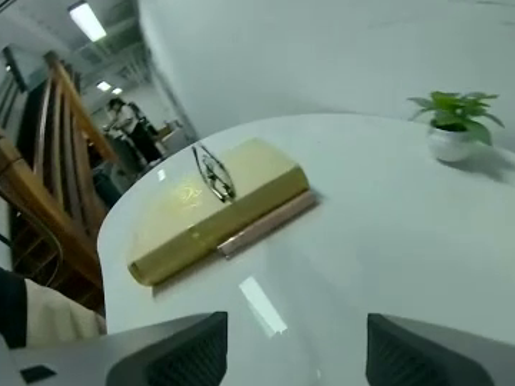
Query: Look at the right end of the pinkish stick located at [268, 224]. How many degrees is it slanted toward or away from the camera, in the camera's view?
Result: 3 degrees away
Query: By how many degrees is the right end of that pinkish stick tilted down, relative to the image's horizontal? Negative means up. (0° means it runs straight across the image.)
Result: -31
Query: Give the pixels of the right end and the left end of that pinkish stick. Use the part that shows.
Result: [316, 195] and [219, 253]
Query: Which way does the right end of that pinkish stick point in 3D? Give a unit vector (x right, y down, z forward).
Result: (0.86, -0.50, 0.08)
